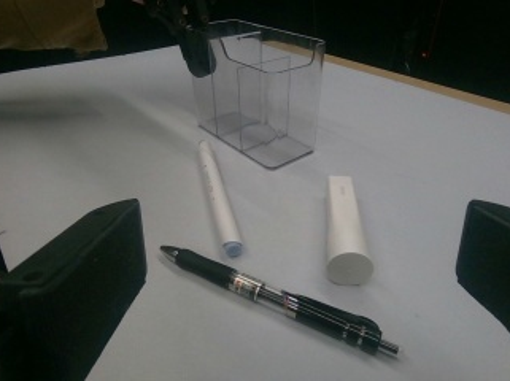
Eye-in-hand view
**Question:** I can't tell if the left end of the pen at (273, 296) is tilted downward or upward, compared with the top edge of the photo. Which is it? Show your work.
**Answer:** Ends: left (160, 249); right (398, 348)
Result: Upward.

